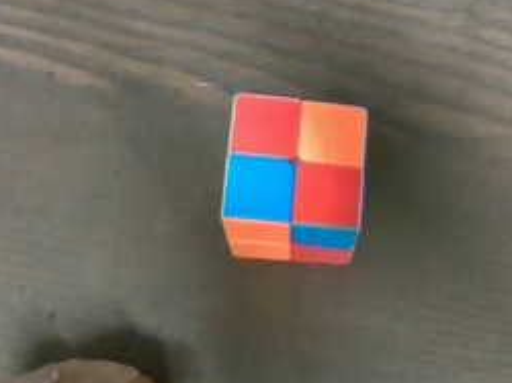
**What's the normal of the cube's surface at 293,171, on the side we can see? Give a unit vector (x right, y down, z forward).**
[-0.05, -0.34, -0.94]

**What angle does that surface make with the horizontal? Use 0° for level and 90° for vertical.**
1°

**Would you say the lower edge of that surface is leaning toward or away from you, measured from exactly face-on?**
Toward

